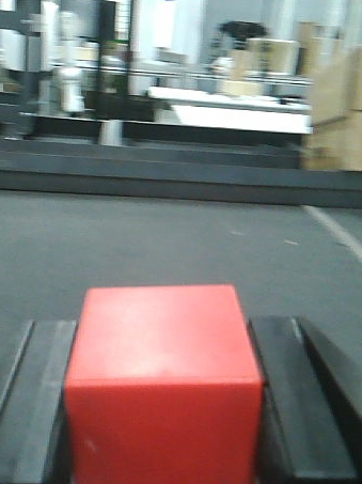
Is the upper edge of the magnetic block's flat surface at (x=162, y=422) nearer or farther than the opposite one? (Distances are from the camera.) Nearer
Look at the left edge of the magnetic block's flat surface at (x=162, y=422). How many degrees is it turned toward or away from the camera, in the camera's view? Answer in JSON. {"direction": "toward", "degrees": 1}
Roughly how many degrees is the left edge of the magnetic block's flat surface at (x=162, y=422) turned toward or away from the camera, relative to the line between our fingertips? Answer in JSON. {"direction": "none", "degrees": 0}
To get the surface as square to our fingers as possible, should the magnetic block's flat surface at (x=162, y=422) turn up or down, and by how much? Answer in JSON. {"turn": "down", "degrees": 5}
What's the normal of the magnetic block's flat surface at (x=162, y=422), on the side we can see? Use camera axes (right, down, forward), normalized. [0.05, 0.34, -0.94]
